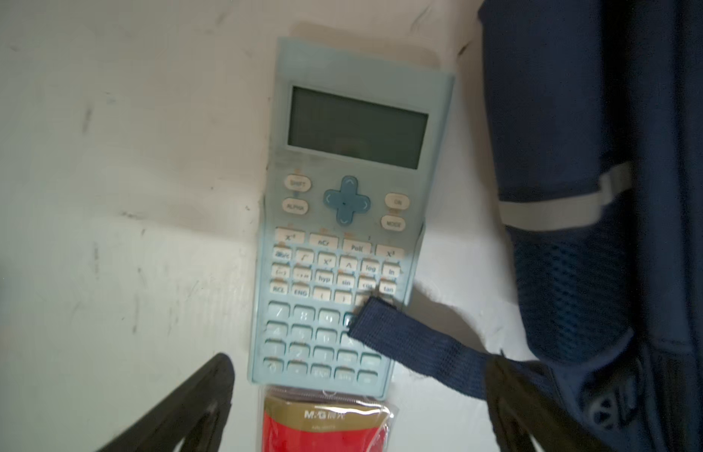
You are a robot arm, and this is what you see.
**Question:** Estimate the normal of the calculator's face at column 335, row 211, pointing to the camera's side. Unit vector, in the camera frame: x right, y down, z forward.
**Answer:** [0.03, 0.26, -0.96]

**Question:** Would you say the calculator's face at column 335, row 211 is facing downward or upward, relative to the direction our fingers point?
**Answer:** Up.

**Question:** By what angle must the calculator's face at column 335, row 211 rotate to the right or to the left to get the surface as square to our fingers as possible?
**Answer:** Turn it left by 3 deg.

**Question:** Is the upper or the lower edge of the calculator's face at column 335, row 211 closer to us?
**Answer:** Upper.

